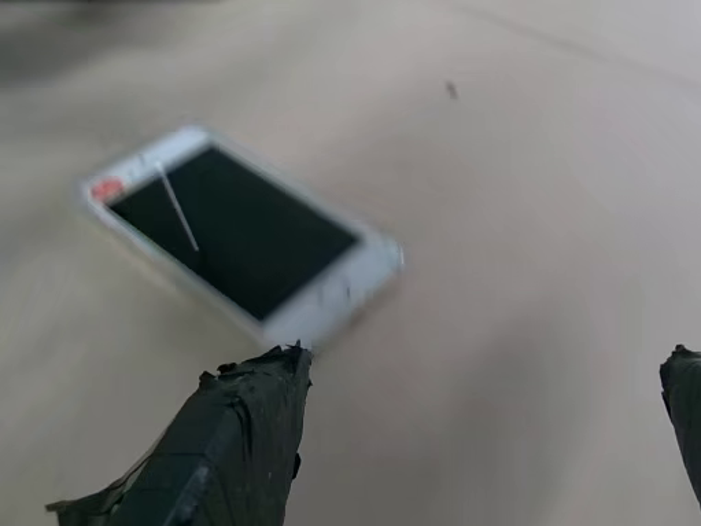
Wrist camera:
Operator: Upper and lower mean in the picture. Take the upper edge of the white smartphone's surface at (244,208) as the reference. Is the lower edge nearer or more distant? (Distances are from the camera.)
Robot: Nearer
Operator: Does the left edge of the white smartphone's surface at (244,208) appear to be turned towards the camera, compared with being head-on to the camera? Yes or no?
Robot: No
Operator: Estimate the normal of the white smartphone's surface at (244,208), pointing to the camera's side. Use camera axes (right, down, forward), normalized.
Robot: [-0.10, -0.65, -0.75]
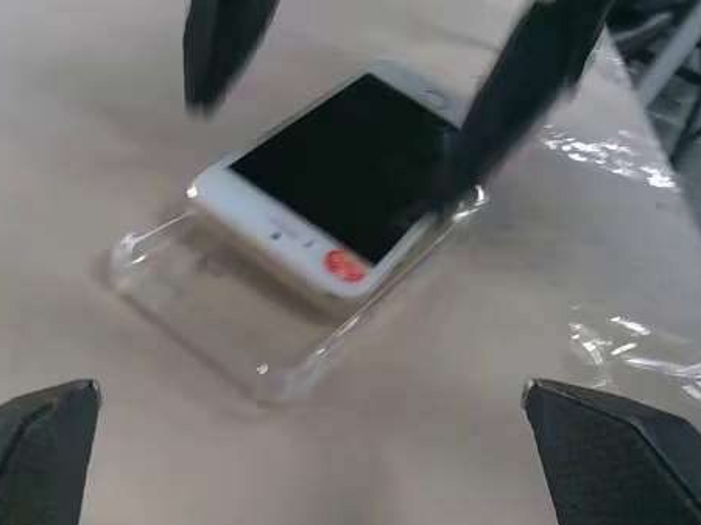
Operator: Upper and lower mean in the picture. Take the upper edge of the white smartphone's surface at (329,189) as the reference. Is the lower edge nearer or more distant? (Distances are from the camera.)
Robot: Nearer
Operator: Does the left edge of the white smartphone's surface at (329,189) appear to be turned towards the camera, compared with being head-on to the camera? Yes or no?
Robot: Yes
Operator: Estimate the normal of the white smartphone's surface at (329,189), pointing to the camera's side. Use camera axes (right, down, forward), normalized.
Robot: [0.30, -0.69, -0.66]
